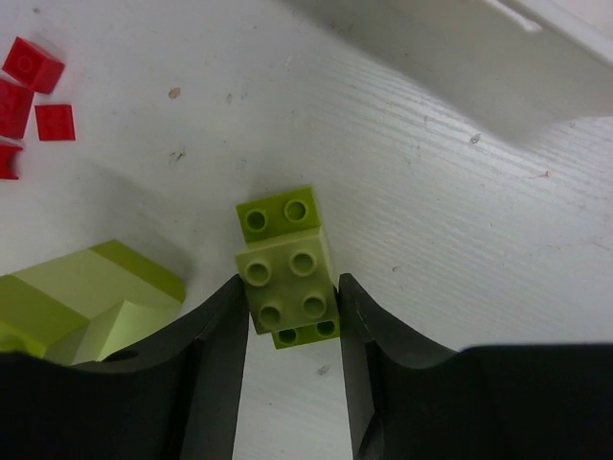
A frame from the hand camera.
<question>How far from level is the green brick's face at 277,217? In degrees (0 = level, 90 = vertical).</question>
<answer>9°</answer>
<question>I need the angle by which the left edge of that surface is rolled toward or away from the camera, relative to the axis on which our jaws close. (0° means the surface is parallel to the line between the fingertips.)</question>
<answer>0°</answer>
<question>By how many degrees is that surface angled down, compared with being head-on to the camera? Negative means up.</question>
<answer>1</answer>
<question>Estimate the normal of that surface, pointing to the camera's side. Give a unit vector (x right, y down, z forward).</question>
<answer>[-0.02, 0.05, -1.00]</answer>
